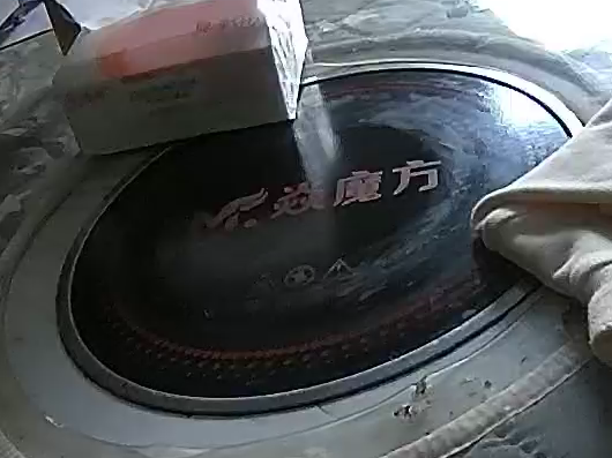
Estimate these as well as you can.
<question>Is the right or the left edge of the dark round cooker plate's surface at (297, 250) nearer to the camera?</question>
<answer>right</answer>
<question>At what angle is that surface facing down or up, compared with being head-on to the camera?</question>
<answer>up by 54 deg</answer>
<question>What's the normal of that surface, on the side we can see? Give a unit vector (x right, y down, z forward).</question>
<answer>[-0.27, -0.79, -0.54]</answer>
